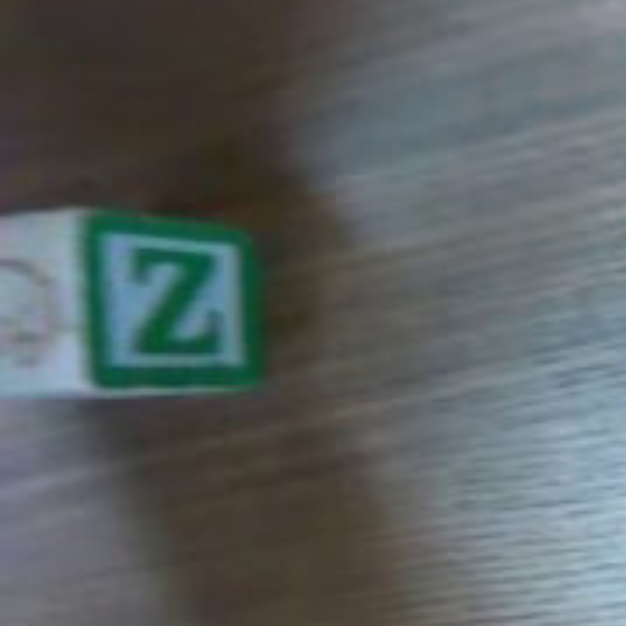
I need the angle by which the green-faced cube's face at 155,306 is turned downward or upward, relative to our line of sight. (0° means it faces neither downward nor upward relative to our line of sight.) Up by 6°.
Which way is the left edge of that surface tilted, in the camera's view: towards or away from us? Towards.
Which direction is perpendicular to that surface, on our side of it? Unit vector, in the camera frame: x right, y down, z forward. (0.64, -0.08, -0.76)
